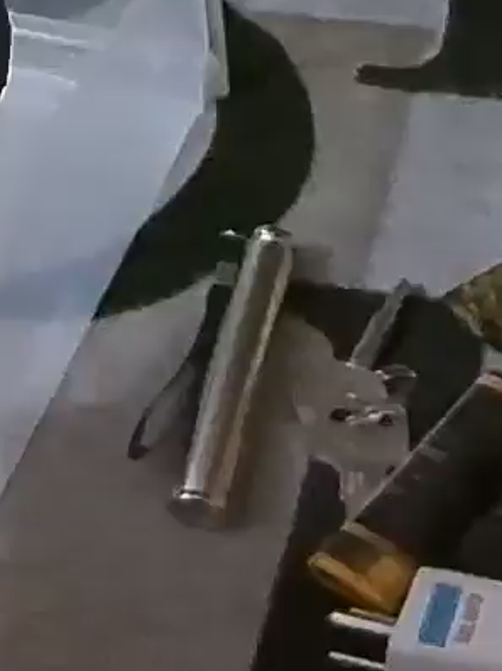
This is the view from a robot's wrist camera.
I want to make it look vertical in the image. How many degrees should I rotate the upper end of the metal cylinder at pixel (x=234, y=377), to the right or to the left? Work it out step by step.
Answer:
Ends: upper (x=275, y=226); lower (x=194, y=525)
Result: Turn it left by 15°.
